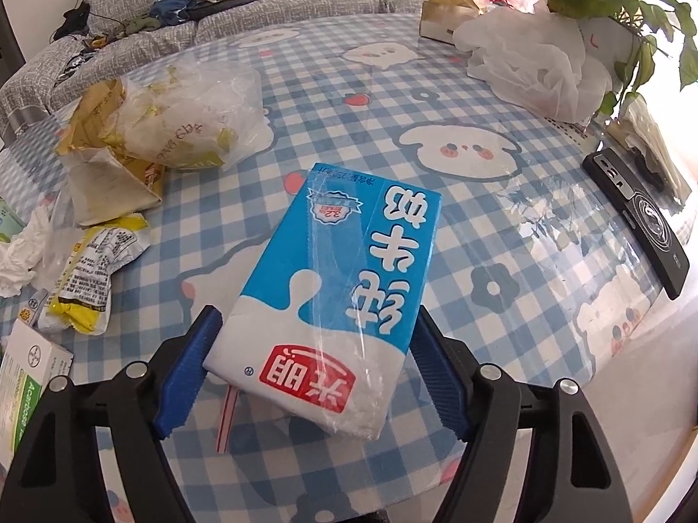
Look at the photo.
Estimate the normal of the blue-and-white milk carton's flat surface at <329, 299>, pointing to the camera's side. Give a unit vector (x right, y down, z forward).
[0.05, -0.44, -0.89]

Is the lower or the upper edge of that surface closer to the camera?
The lower edge

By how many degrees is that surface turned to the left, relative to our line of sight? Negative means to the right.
0

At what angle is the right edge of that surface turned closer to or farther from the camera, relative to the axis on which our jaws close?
Closer to the camera by 3°

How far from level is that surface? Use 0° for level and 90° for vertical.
3°

